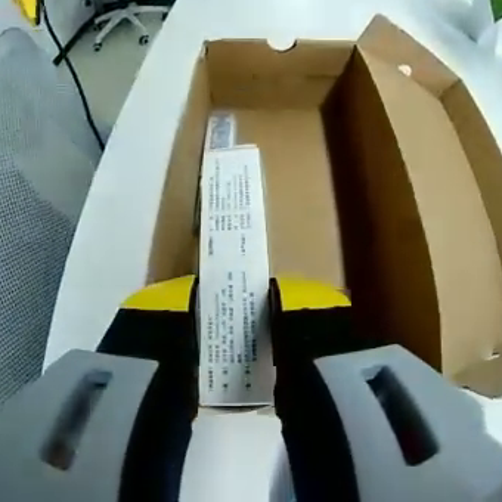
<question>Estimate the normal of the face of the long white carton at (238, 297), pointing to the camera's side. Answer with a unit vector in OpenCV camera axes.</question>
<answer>[-0.03, -0.36, -0.93]</answer>
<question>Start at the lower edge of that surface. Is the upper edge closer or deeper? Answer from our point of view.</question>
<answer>deeper</answer>
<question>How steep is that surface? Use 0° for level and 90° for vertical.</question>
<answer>2 degrees</answer>
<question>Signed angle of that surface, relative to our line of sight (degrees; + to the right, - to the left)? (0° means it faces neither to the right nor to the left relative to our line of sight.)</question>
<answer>-4</answer>
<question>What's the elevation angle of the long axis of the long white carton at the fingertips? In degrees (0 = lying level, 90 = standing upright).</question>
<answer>1 degree</answer>
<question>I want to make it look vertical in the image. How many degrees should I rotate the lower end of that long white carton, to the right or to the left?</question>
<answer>turn it to the left by 2 degrees</answer>
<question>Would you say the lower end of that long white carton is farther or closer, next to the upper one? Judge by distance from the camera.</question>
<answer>closer</answer>
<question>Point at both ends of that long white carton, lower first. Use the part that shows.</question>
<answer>(237, 406) and (229, 147)</answer>
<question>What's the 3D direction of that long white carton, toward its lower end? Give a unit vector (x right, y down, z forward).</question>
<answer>[0.06, 0.93, -0.37]</answer>
